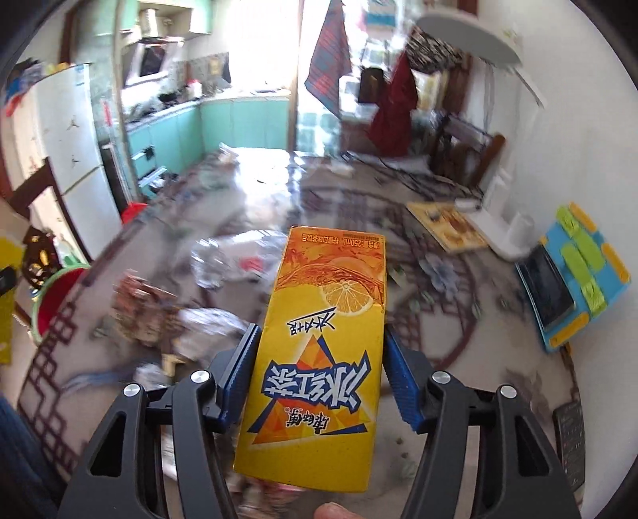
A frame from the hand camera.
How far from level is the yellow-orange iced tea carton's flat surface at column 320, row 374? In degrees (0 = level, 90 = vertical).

9°

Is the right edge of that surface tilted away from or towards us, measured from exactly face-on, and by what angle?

towards by 1°

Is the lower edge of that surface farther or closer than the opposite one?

closer

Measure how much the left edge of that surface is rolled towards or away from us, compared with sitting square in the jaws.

away by 1°

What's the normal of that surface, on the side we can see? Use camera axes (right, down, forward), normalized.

x=-0.02, y=-0.64, z=-0.77

